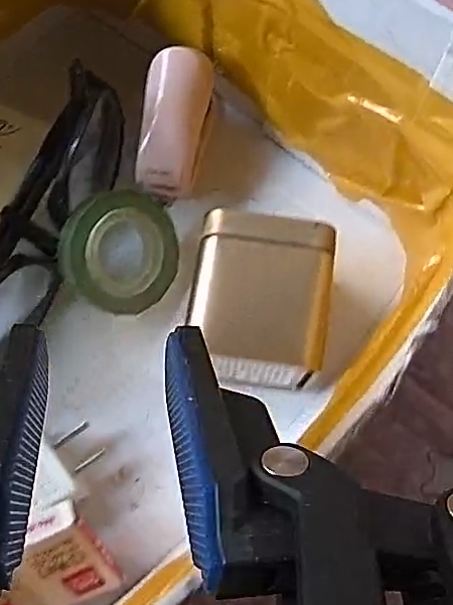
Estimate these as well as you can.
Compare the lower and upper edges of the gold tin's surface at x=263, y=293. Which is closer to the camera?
the lower edge

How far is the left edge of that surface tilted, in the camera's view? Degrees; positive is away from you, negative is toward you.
-4

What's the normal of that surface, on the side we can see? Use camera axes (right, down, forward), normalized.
(0.02, -0.23, -0.97)

